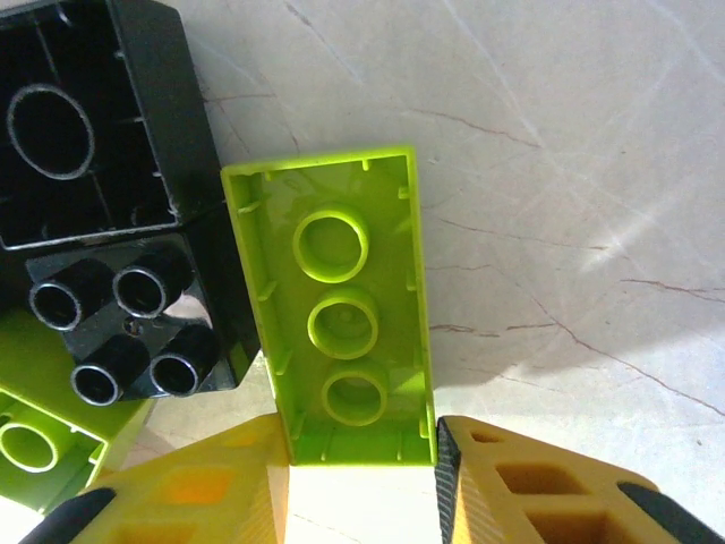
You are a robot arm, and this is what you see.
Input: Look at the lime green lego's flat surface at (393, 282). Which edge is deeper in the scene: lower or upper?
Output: lower
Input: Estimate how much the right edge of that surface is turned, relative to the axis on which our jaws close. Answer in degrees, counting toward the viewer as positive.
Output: 4
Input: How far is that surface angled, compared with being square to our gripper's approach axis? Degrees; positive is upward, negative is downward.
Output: 6
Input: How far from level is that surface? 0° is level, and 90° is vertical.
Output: 3°
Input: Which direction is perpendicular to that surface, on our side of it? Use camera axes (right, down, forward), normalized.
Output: x=-0.07, y=0.34, z=-0.94
